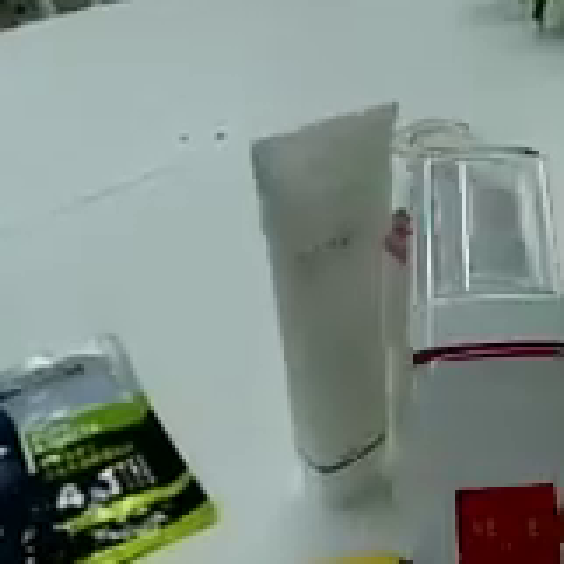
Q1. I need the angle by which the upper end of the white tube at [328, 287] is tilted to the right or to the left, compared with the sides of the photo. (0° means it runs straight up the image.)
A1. Left by 3 degrees.

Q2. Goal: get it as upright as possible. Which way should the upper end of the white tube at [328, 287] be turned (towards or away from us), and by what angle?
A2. Turn it towards us by 3 degrees.

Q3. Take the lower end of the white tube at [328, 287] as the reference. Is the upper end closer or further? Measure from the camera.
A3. Closer.

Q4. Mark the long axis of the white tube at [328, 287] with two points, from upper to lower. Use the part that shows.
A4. [321, 103] and [342, 471]

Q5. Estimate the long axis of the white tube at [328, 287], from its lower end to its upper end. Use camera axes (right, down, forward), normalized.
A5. x=-0.08, y=-0.84, z=-0.54

